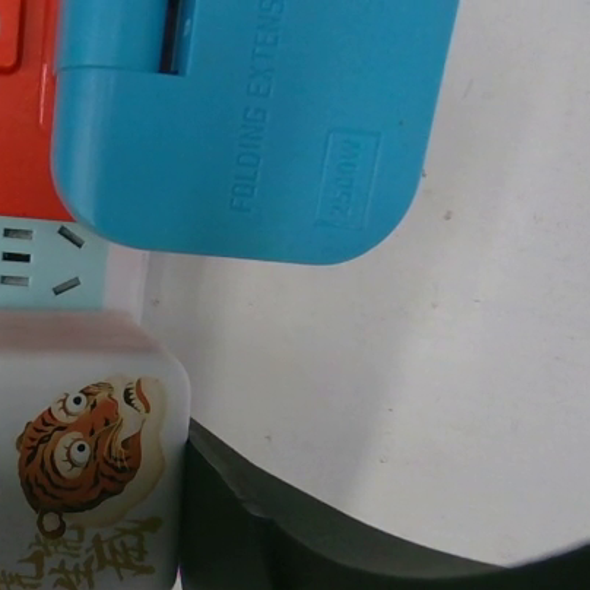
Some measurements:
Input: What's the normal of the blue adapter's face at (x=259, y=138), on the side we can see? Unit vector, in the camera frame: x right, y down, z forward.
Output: x=0.39, y=0.12, z=-0.92
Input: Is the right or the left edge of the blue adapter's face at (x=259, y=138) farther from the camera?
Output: right
